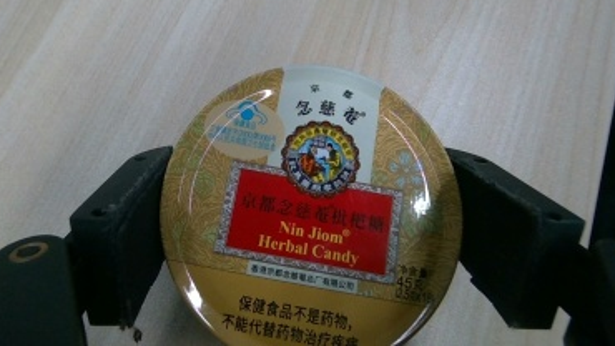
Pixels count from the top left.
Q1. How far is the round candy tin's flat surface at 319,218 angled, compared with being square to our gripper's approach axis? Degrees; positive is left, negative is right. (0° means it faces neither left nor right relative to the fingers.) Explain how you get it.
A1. Normal (right, down, forward): x=0.07, y=-0.10, z=-0.99
Fingers: x=-0.09, y=-0.37, z=0.92
Result: 2

